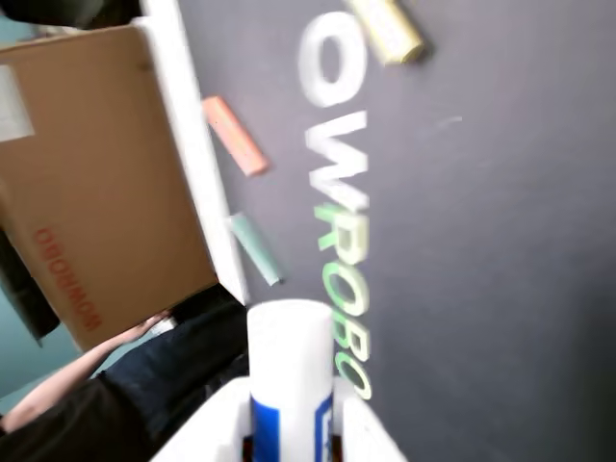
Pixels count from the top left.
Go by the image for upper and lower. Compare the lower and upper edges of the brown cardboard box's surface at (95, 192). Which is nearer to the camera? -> Upper
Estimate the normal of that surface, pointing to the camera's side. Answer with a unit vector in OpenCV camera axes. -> x=0.62, y=0.29, z=-0.73
